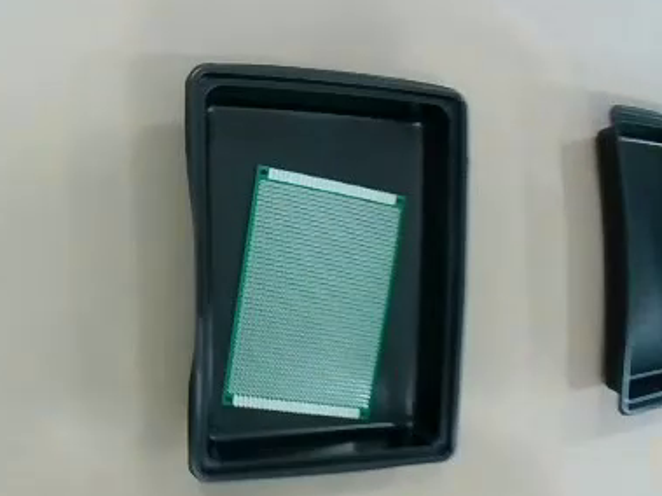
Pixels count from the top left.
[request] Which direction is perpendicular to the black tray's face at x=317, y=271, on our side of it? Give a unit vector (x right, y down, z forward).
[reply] x=0.34, y=-0.01, z=-0.94
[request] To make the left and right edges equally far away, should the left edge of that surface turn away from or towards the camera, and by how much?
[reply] Turn it 19 deg away from the camera
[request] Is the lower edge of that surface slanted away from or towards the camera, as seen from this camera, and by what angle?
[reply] 2 deg away from the camera
